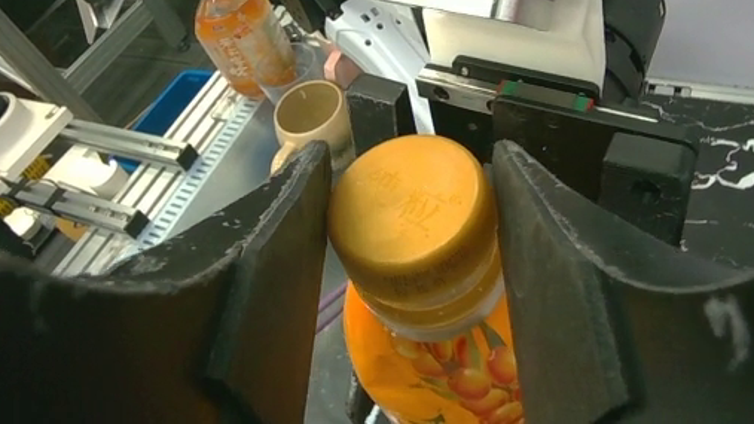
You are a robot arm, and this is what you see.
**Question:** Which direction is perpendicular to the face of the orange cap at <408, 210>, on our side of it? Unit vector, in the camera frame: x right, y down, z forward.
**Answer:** (-0.25, -0.52, -0.82)

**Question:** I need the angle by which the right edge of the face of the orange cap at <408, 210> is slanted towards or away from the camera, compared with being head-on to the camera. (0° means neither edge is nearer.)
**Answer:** 14 degrees towards

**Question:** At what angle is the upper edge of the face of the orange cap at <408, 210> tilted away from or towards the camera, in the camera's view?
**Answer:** 32 degrees away

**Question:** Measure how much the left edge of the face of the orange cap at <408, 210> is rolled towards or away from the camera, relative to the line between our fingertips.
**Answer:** 11 degrees away

